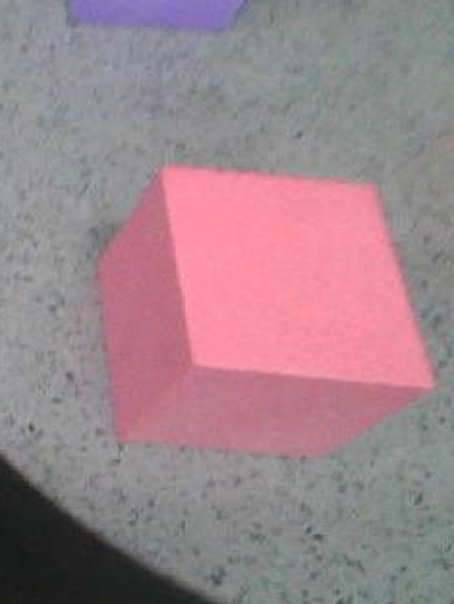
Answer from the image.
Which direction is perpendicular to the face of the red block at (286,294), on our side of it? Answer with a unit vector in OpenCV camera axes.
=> (0.38, -0.45, -0.81)
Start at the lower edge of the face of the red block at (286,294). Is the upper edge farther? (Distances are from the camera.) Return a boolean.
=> true
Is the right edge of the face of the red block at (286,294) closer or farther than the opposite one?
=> farther
